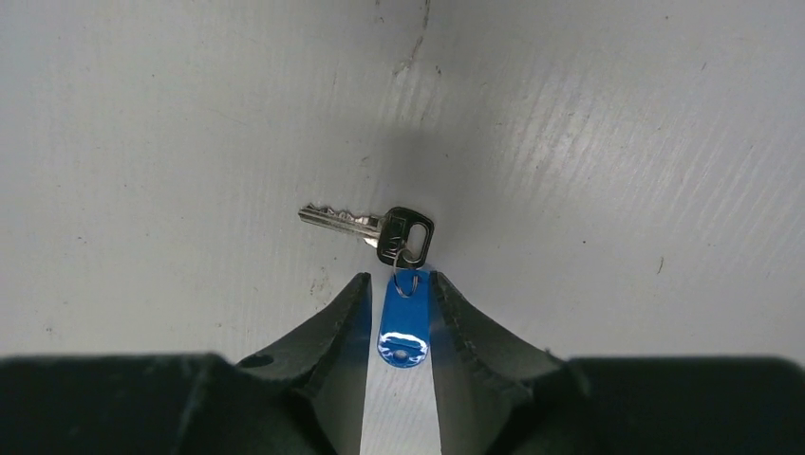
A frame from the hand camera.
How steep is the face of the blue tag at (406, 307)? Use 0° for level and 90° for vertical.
71°
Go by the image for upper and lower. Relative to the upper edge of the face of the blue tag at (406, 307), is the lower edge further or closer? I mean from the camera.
closer
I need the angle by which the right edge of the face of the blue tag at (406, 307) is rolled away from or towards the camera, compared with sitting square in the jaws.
2° away from the camera
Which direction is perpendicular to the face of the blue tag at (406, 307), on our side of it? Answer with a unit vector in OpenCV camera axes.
[0.02, -0.77, -0.64]
